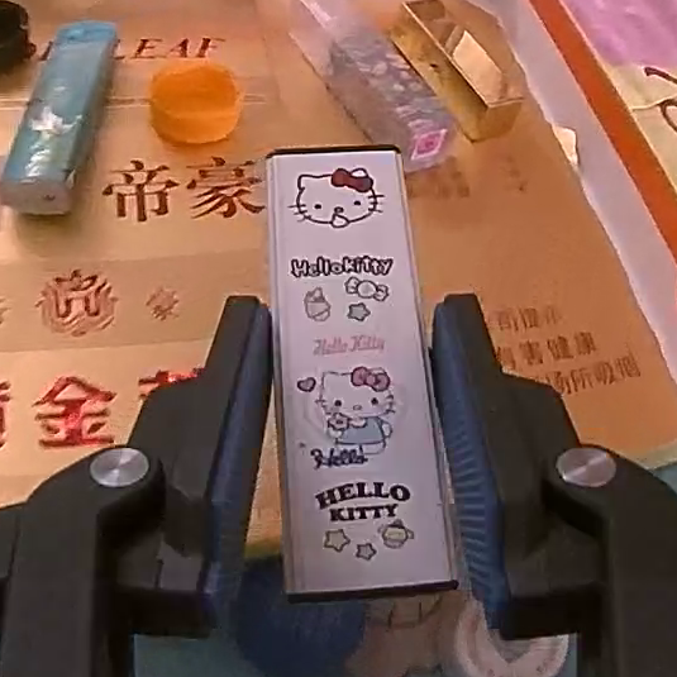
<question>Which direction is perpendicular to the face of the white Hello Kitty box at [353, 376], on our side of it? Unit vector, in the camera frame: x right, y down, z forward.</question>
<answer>x=0.05, y=-0.33, z=-0.94</answer>
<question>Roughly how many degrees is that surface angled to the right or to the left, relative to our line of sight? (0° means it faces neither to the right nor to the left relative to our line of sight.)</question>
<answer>4 degrees right</answer>
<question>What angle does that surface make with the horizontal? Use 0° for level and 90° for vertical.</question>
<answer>13 degrees</answer>
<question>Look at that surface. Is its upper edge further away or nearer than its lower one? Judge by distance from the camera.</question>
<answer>further away</answer>
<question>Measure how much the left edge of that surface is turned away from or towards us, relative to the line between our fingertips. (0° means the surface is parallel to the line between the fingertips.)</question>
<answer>3 degrees towards</answer>
